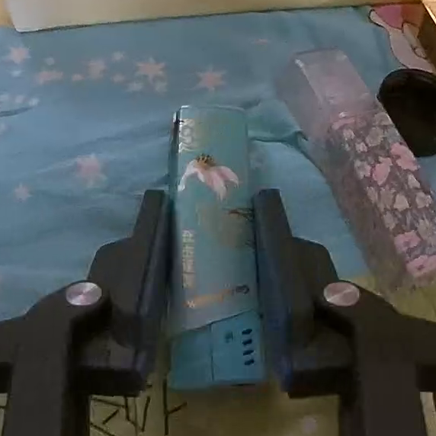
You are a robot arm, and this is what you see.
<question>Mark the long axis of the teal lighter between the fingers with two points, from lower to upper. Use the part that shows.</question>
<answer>217,389 and 209,105</answer>
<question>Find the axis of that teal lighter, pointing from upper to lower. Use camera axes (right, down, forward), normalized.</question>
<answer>[0.03, 0.92, -0.38]</answer>
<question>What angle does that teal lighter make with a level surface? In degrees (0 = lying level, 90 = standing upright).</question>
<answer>5 degrees</answer>
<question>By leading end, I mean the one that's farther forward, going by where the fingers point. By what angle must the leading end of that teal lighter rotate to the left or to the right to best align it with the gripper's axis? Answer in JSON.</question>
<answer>{"turn": "right", "degrees": 2}</answer>
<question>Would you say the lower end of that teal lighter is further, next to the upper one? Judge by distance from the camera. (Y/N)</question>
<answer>N</answer>
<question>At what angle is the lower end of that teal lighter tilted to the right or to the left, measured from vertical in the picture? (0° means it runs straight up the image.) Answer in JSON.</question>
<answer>{"direction": "right", "degrees": 2}</answer>
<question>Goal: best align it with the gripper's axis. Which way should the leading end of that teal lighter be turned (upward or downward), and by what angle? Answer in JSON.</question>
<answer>{"turn": "down", "degrees": 36}</answer>
